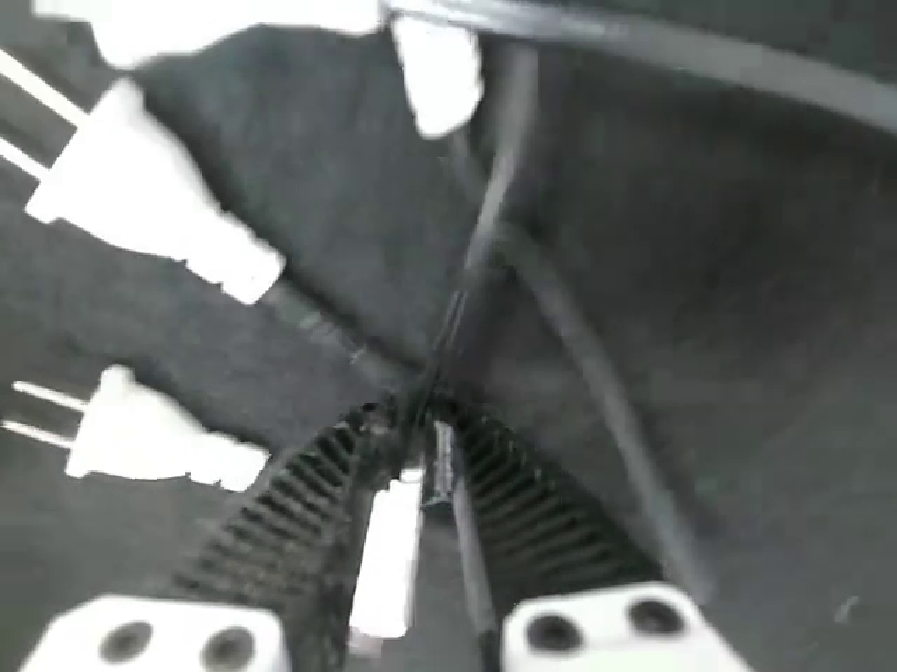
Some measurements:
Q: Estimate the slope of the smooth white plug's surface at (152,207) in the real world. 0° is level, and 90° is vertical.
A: 9°
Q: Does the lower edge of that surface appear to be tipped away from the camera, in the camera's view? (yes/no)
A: yes
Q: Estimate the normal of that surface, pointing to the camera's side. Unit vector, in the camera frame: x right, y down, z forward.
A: x=0.12, y=0.58, z=-0.81
